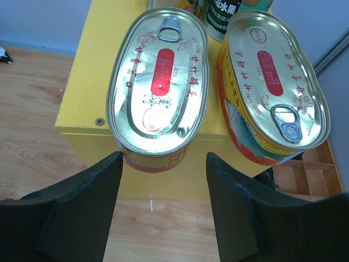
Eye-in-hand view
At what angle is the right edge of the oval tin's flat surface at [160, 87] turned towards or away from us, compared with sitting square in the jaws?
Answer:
Away by 4°
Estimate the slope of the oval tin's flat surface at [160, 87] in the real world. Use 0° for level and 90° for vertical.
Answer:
1°
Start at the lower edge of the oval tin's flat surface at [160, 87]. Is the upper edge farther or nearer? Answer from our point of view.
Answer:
Farther
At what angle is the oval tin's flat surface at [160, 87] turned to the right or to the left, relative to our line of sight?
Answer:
Right by 2°
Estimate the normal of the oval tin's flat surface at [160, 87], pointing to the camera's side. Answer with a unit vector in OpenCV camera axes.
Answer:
x=0.09, y=-0.45, z=-0.89
